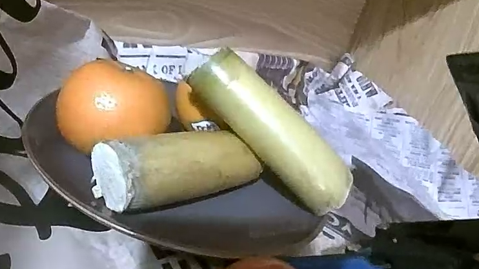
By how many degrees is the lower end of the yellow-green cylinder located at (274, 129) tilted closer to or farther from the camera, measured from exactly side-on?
4° farther from the camera

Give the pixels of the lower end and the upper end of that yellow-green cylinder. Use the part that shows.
(342, 203) and (200, 61)

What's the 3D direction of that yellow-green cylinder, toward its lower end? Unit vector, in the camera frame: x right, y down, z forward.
x=0.72, y=0.69, z=0.01

